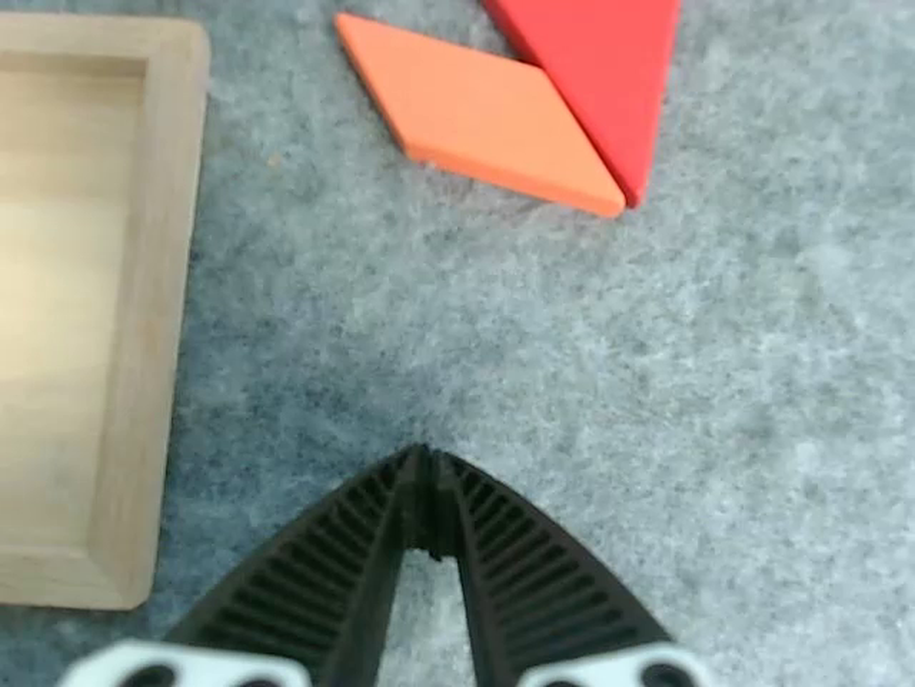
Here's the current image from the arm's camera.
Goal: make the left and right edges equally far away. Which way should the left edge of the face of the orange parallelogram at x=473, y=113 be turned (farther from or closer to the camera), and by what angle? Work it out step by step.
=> Normal (right, down, forward): (0.00, -0.16, -0.99)
Result: turn it farther from the camera by 2 deg
